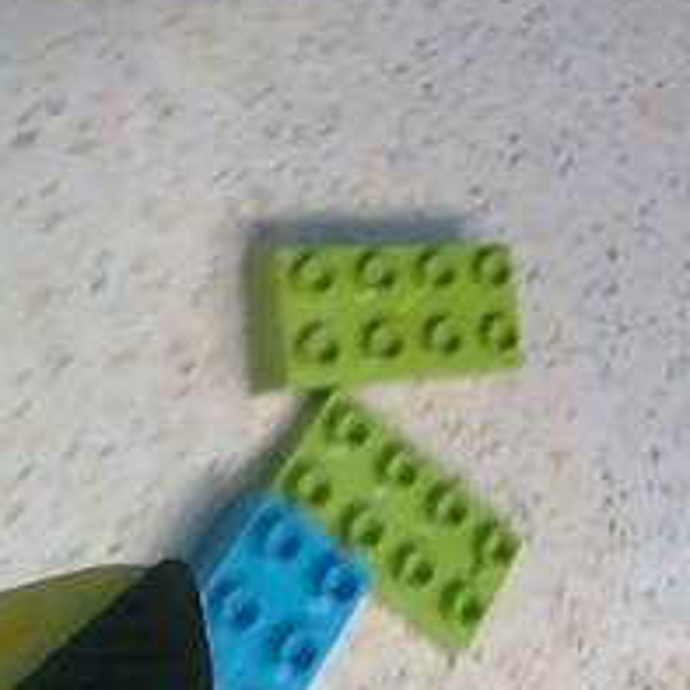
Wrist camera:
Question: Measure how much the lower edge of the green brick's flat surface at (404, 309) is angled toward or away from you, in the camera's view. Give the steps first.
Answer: Normal (right, down, forward): [0.43, -0.12, -0.89]
Result: Toward by 9 degrees.

